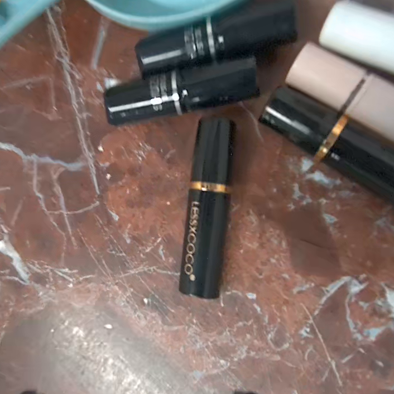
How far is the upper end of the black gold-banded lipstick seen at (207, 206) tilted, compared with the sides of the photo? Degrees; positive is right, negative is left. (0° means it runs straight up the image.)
6
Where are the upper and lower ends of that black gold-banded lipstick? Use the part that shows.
(216, 117) and (198, 297)
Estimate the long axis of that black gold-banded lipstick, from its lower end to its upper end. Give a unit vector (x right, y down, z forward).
[0.11, -0.99, 0.01]
